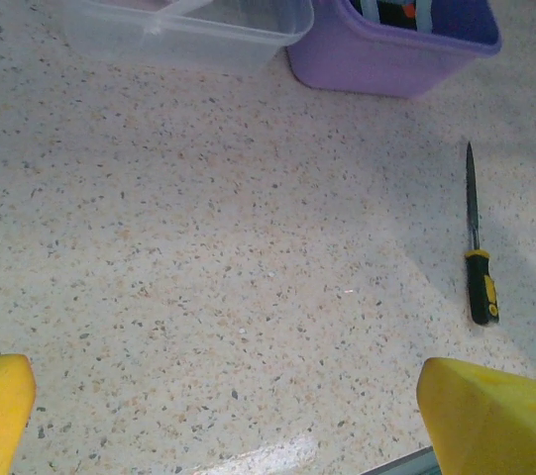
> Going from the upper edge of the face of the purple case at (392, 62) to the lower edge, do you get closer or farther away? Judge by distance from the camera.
farther away
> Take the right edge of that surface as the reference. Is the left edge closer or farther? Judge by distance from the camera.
closer
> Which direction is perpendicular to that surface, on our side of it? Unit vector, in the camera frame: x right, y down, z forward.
(0.14, 0.98, -0.13)
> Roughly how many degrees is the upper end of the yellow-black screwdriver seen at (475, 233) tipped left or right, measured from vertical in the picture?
left by 5°
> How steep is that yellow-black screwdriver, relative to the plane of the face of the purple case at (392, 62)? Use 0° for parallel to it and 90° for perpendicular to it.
62°
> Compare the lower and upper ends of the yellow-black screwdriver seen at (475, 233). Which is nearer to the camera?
lower
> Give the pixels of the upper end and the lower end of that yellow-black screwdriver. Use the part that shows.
(466, 143) and (483, 324)
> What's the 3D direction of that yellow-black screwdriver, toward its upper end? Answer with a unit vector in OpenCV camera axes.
(0.16, -0.86, 0.48)
